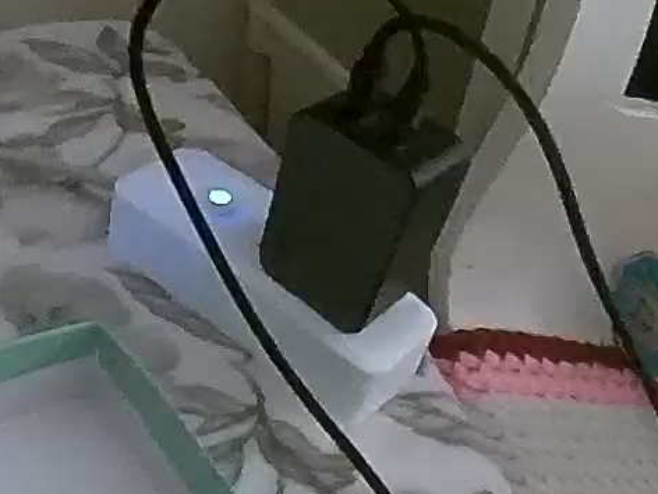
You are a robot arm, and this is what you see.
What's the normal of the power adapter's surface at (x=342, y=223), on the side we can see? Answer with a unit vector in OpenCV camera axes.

[-0.53, 0.42, -0.74]

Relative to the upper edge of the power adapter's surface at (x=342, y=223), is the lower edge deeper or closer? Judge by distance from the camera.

Deeper.

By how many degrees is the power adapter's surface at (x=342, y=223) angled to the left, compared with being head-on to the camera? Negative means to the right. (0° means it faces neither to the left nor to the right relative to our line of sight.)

34

